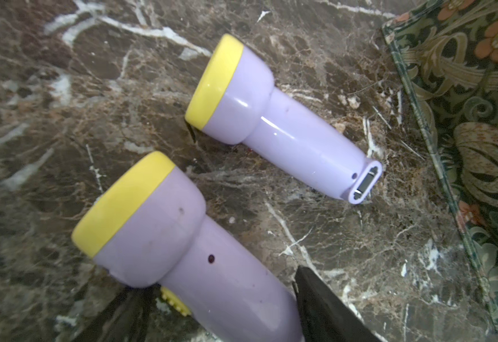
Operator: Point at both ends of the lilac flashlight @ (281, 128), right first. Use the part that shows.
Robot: (370, 192) and (203, 73)
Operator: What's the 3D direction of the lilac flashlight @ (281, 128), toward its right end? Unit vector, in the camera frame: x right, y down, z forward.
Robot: [0.79, 0.43, 0.43]
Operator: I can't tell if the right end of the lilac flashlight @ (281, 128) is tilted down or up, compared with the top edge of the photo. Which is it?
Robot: Down.
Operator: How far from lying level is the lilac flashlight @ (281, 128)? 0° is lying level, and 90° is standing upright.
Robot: 4 deg.
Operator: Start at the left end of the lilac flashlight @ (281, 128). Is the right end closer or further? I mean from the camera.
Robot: Further.
